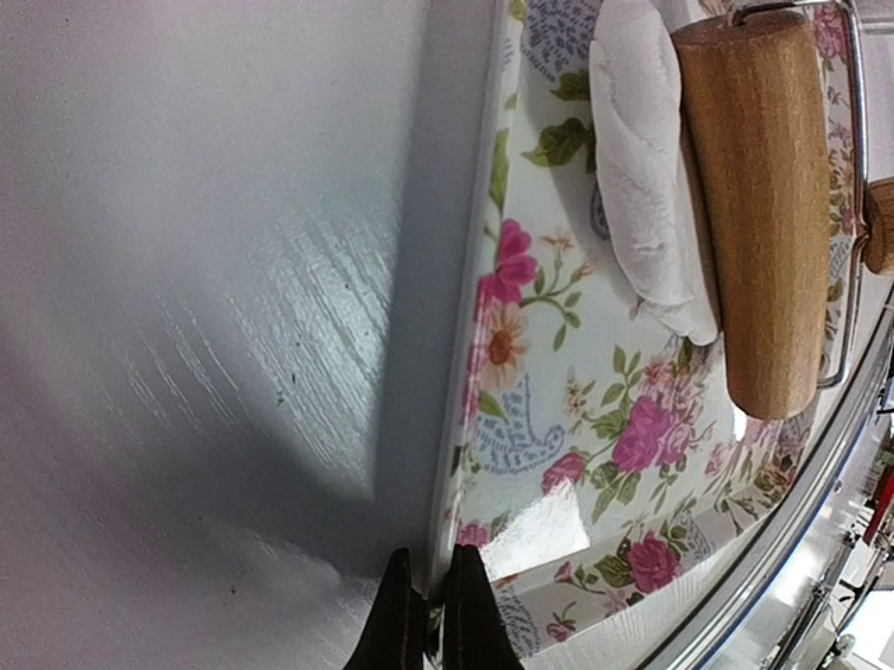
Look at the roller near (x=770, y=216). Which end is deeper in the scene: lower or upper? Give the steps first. Ends: upper (x=731, y=15); lower (x=770, y=419)
Axis, lower to upper (right, down, forward): x=-0.38, y=-0.79, z=-0.48
Result: Lower.
